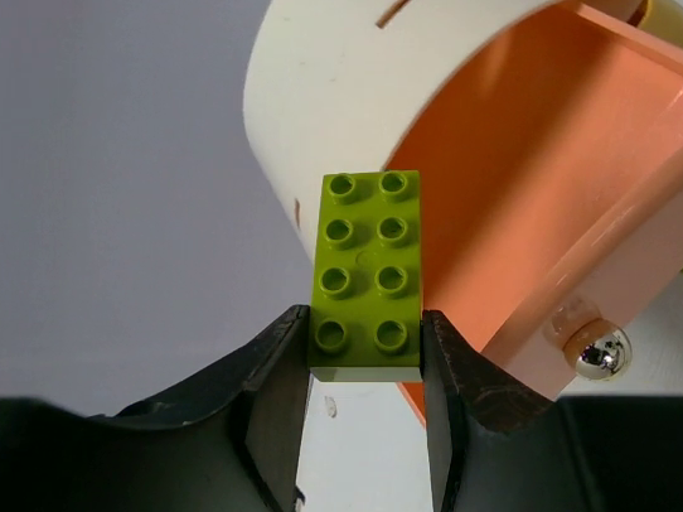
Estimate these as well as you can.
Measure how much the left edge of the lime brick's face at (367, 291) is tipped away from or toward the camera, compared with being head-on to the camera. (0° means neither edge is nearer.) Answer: 6 degrees away.
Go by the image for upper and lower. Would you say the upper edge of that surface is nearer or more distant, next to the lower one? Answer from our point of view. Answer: More distant.
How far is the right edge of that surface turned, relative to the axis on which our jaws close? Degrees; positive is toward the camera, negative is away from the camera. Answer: 3
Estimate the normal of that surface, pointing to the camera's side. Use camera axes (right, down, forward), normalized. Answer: (-0.14, -0.47, -0.87)
